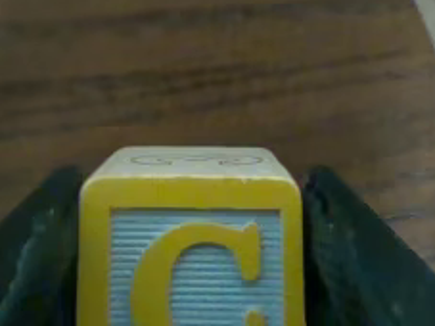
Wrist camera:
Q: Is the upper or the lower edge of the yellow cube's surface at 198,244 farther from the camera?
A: Lower
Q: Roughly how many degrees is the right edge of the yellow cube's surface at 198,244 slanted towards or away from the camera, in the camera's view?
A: Away by 1°
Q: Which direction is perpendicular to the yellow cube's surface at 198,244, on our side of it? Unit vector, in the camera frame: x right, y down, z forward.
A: [0.04, 0.13, -0.99]
